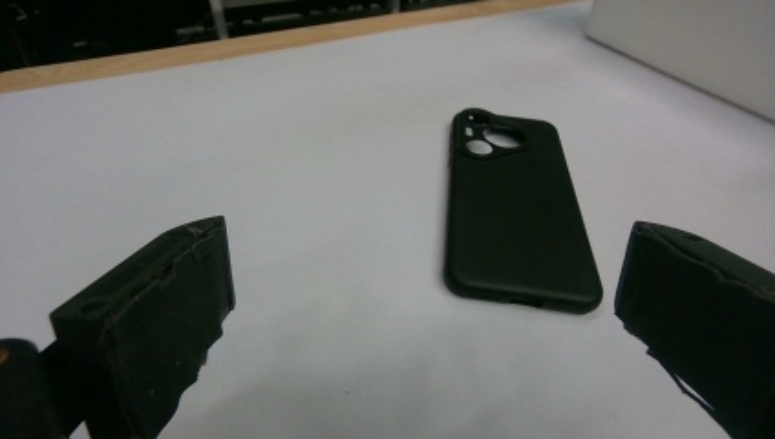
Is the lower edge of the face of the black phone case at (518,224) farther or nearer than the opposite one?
nearer
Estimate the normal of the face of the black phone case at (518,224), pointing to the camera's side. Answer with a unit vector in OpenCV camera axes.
x=0.06, y=-0.69, z=-0.72
